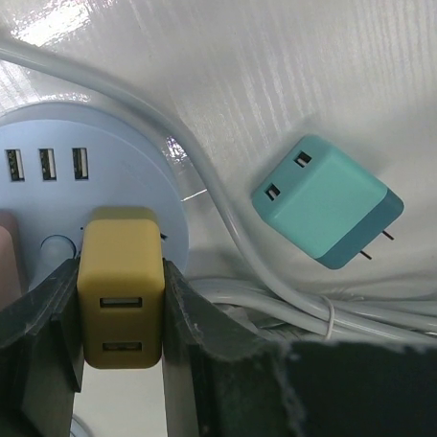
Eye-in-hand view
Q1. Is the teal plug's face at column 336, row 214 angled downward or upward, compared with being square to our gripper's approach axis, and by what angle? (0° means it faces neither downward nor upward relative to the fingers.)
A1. 24 deg upward

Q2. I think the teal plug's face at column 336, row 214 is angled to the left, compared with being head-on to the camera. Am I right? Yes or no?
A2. no

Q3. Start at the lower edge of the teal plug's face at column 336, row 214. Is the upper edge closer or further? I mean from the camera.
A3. closer

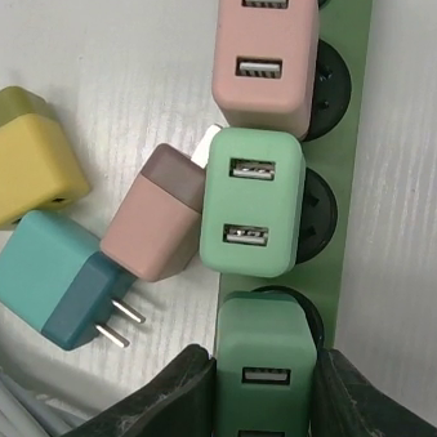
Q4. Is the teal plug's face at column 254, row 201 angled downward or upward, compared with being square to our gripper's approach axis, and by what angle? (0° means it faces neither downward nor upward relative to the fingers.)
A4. 44 deg upward

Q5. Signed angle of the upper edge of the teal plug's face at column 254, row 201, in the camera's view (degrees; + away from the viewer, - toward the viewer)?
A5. 5

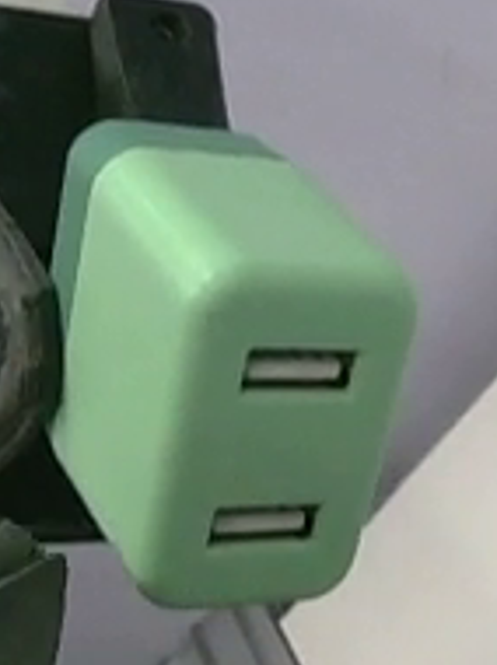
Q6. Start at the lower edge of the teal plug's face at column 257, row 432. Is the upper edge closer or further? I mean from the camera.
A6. closer

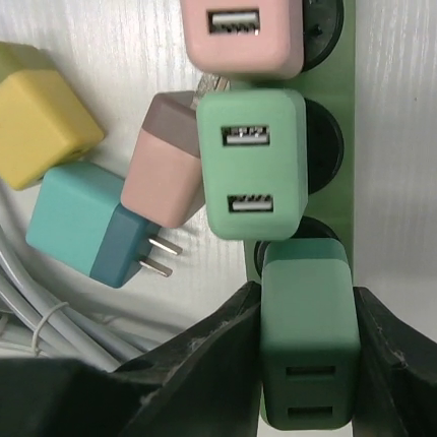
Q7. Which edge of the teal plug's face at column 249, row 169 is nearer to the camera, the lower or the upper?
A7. the upper edge

